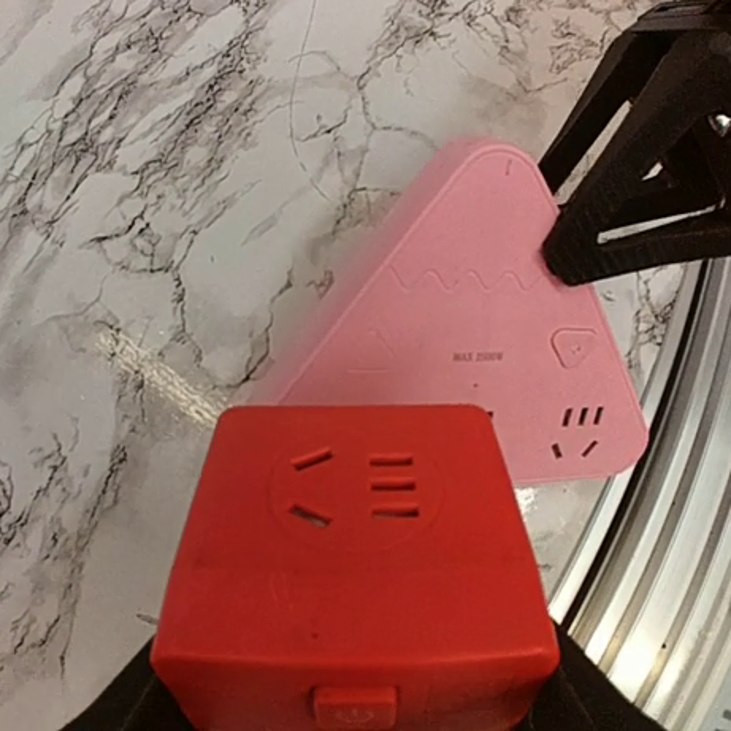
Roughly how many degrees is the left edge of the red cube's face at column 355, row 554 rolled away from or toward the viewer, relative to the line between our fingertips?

Toward the viewer by 1 deg.

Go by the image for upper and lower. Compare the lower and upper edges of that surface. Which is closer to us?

The lower edge.

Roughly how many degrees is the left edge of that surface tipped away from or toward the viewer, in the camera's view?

0 deg.

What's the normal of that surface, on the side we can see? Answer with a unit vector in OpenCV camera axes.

(0.01, -0.85, -0.53)

